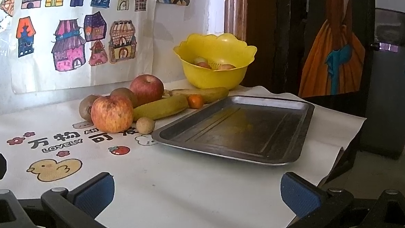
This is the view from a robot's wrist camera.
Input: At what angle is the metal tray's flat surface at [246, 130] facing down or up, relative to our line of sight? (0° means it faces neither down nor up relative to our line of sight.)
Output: 69° up
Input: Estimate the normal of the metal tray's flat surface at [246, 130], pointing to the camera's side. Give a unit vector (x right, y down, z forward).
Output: [0.00, -0.95, -0.30]
